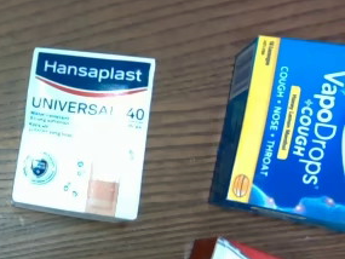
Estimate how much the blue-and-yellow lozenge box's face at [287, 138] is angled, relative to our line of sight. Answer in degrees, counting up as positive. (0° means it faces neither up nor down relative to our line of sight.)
15
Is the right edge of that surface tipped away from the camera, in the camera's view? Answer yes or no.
yes
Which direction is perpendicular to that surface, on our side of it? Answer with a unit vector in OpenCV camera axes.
[0.30, -0.27, -0.92]
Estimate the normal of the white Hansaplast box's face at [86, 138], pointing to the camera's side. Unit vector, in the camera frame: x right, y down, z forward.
[0.35, -0.27, -0.90]
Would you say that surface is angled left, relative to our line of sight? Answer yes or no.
no
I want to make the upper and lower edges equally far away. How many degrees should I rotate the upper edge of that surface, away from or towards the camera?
turn it 15° towards the camera
